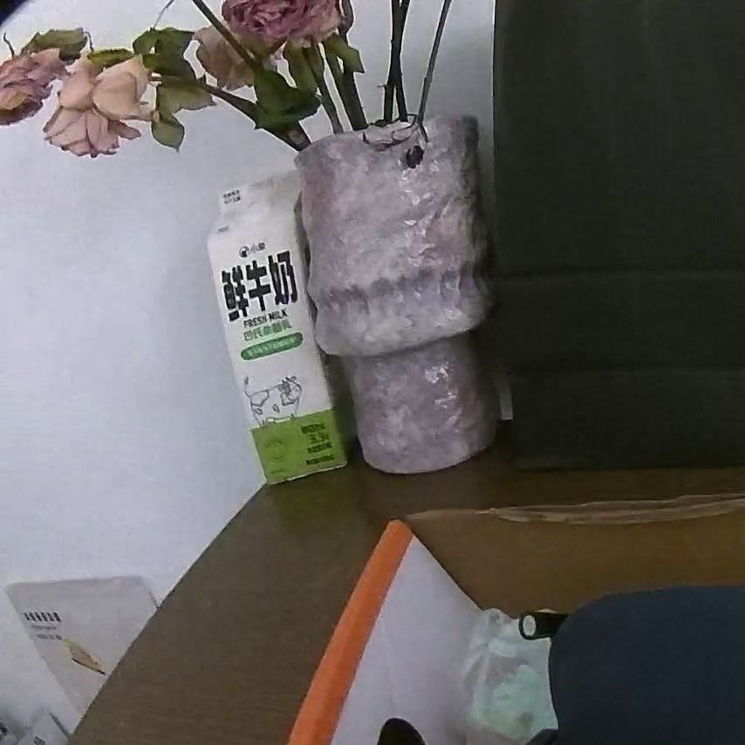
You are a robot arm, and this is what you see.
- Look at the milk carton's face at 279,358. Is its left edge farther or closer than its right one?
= farther
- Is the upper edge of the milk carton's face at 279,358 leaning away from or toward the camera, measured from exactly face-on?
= toward
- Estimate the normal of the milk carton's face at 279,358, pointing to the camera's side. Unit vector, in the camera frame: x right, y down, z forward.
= [-0.15, 0.25, -0.96]
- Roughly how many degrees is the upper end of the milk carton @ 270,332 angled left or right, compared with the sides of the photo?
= left by 11°
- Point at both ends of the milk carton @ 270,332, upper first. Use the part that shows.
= 248,183 and 307,478
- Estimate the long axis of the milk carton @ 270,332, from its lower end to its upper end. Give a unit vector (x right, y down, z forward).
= [-0.22, -0.95, -0.21]
